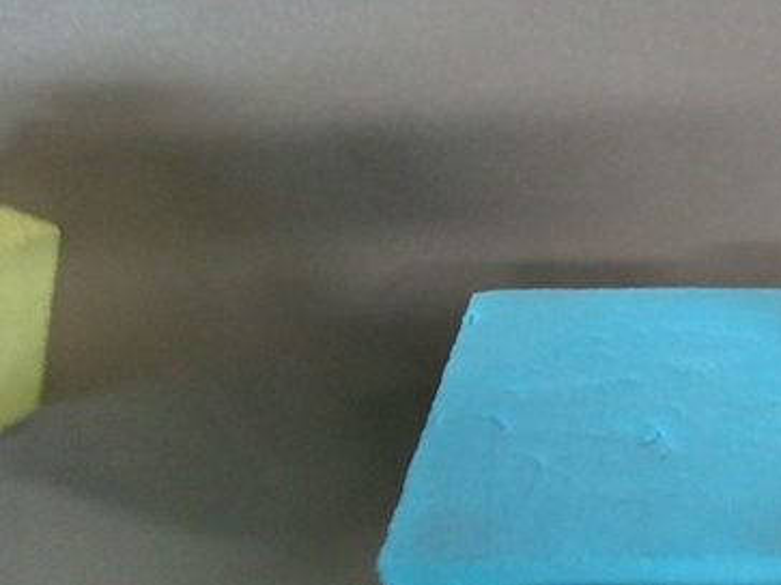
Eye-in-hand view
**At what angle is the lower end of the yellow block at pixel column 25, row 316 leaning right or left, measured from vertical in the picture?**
Left by 2 deg.

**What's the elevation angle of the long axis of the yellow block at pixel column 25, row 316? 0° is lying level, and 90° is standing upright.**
6 deg.

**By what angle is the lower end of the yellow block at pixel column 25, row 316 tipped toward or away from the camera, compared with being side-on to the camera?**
Away from the camera by 36 deg.

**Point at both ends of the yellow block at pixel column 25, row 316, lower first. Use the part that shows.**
column 20, row 427 and column 30, row 208

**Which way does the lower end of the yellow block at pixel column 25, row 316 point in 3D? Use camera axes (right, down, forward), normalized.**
[-0.18, 0.82, 0.54]

